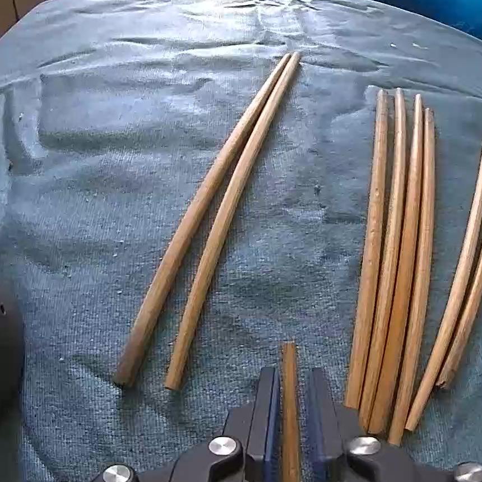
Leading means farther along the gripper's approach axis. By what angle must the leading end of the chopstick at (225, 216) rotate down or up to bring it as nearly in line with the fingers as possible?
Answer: turn it down by 50 degrees
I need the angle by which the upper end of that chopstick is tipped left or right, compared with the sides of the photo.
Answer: right by 21 degrees
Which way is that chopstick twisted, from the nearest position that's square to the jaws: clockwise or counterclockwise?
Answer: clockwise
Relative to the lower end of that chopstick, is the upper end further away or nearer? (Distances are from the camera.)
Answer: further away
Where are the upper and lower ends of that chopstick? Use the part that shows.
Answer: (297, 52) and (168, 389)
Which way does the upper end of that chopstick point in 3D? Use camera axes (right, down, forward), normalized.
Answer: (0.27, -0.82, 0.50)
